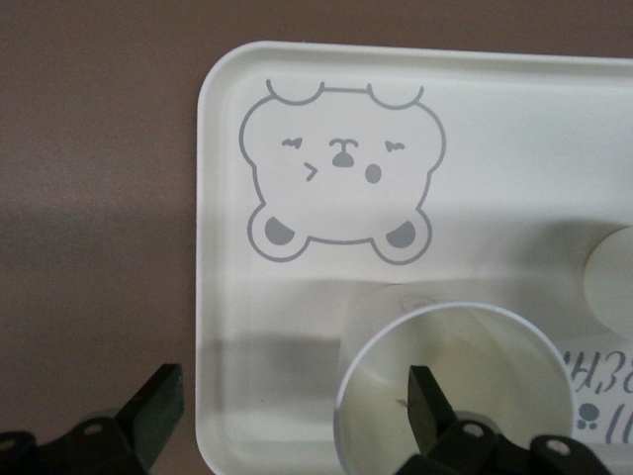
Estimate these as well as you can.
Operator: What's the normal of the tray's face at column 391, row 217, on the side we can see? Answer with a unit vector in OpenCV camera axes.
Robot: [0.03, 0.07, -1.00]
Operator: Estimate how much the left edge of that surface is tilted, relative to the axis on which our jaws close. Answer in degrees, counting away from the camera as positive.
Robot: -2
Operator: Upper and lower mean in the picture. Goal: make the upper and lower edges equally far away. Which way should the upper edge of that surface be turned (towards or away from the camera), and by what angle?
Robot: Turn it 1 degree away from the camera
